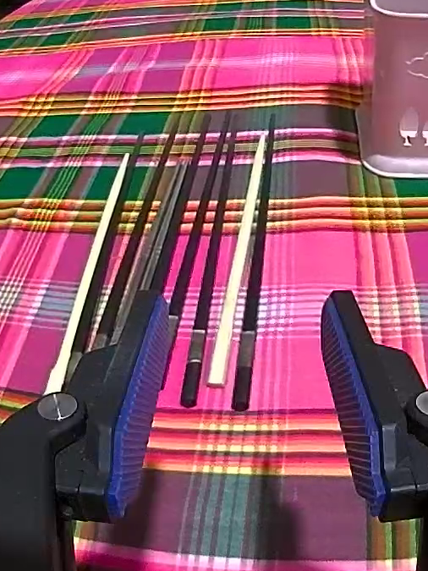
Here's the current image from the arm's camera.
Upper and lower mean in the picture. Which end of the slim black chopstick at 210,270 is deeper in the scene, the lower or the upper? The upper end
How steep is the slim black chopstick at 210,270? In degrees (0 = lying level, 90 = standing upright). 0°
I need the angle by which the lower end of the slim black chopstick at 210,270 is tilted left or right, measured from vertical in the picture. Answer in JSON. {"direction": "left", "degrees": 9}
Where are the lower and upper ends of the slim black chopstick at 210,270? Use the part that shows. 187,407 and 233,132
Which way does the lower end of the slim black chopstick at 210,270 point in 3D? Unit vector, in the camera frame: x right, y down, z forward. x=-0.12, y=0.77, z=-0.63
